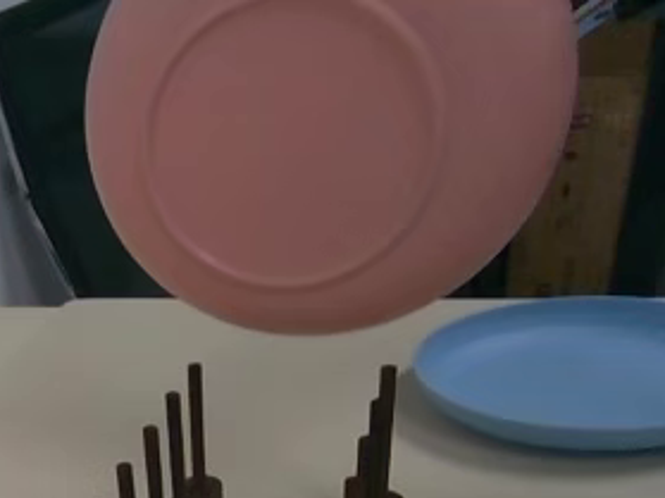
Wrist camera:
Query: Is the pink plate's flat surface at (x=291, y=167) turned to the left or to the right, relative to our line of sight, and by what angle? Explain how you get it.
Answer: Normal (right, down, forward): (-0.10, 0.20, -0.98)
Result: to the left by 8 degrees
